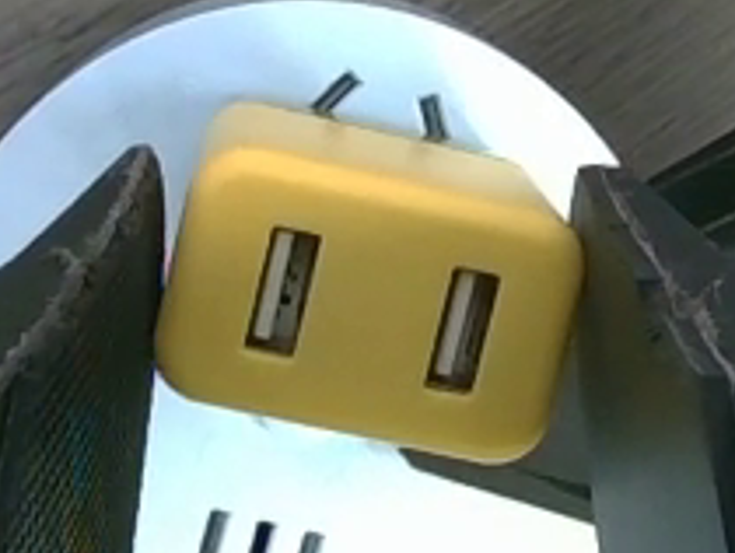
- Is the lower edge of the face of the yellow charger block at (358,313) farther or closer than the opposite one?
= Farther.
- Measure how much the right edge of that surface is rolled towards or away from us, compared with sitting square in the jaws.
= 3° away from us.
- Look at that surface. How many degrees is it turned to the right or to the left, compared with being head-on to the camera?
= 1° to the right.
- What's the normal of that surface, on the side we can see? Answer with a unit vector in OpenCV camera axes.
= [0.03, 0.29, -0.96]
